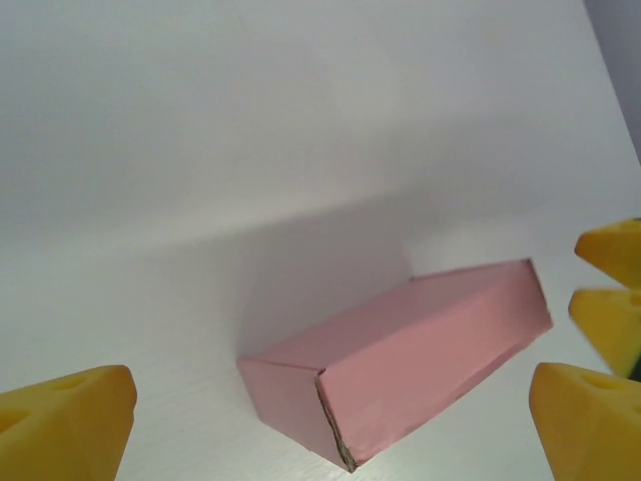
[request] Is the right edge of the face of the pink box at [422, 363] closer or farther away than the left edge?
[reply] farther away
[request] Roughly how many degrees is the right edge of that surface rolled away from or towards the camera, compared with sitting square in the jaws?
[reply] 28° away from the camera
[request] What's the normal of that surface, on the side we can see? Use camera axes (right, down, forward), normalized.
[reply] x=0.45, y=-0.24, z=-0.86
